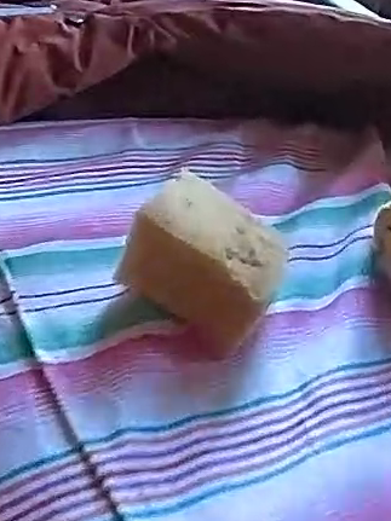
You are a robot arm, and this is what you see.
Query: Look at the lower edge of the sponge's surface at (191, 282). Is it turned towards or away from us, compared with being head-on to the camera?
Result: Away.
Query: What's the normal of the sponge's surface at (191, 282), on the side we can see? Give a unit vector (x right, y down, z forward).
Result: x=-0.24, y=0.31, z=-0.92
